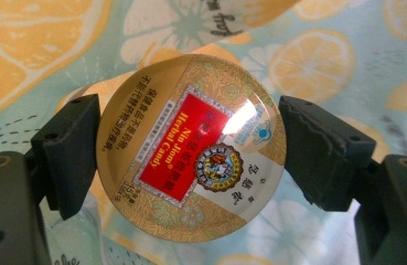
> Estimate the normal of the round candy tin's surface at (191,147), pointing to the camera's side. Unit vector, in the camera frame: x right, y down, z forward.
(0.09, 0.03, -1.00)
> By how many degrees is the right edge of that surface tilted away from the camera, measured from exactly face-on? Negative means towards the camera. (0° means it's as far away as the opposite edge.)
2
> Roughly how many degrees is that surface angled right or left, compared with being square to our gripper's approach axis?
2° left
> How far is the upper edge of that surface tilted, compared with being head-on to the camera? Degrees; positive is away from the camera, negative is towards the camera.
-5
